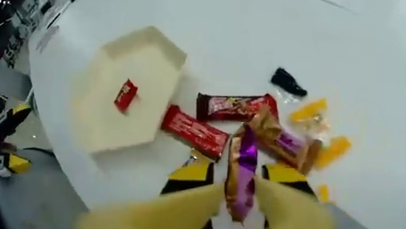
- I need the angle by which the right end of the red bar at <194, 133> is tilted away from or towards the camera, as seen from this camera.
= towards the camera by 23 degrees
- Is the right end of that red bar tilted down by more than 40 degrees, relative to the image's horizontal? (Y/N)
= N
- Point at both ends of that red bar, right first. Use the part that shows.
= <224, 150> and <164, 114>
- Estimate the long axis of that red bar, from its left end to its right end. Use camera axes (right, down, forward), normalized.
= [0.82, 0.44, -0.38]
